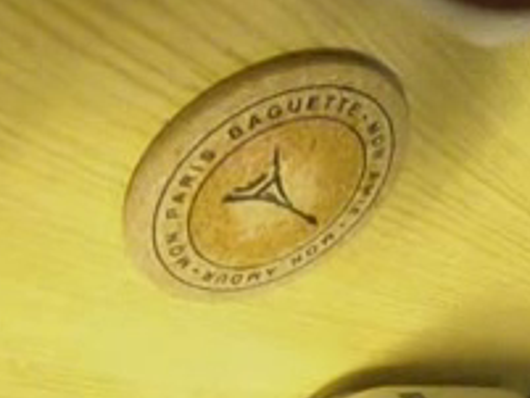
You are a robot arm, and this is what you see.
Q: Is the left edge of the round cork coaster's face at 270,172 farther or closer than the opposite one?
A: closer
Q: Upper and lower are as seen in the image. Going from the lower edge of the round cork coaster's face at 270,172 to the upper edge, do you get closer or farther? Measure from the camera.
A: closer
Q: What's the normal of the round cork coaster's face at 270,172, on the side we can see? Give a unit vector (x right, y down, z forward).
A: (0.49, 0.63, -0.60)
